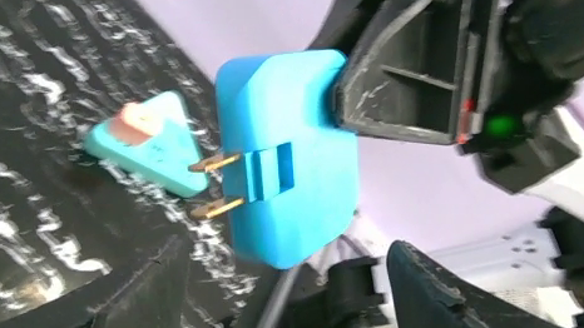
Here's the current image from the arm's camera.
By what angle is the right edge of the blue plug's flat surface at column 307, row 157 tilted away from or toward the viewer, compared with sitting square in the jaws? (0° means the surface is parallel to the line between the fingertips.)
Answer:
48° away
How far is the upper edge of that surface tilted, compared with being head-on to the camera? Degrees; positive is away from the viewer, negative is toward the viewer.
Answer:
-7
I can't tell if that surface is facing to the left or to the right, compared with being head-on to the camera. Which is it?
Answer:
Right
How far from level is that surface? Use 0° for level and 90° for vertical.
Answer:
34°
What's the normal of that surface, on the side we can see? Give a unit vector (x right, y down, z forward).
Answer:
[0.75, 0.08, -0.66]
